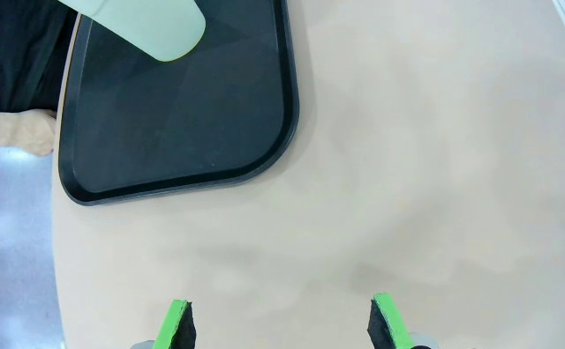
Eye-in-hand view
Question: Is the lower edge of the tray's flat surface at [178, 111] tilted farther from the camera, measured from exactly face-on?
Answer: No.

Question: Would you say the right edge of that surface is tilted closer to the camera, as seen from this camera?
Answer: Yes.

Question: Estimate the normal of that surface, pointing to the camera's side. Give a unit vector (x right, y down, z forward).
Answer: x=-0.21, y=-0.16, z=-0.96

